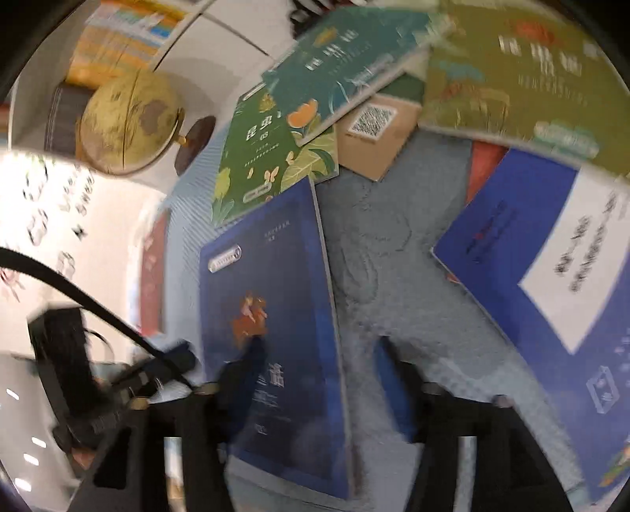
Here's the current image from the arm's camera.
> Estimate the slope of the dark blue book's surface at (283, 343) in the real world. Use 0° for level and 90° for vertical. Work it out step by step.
Normal (right, down, forward): [-0.60, -0.19, -0.77]
Up: [-0.61, -0.19, -0.77]
Result: 0°
